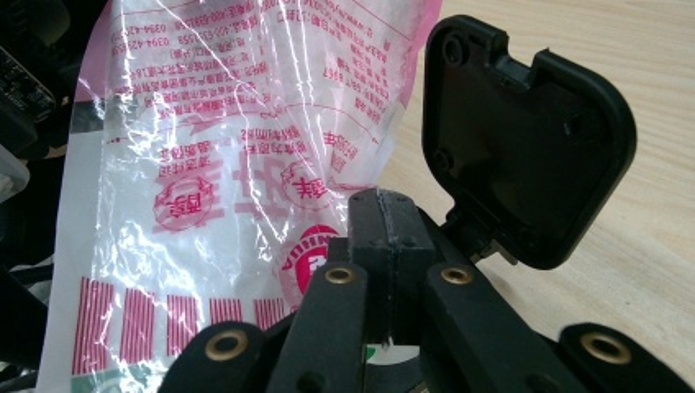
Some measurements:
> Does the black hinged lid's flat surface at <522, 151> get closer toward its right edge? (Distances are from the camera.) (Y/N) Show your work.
Normal (right, down, forward): [-0.88, 0.42, -0.20]
Result: Y
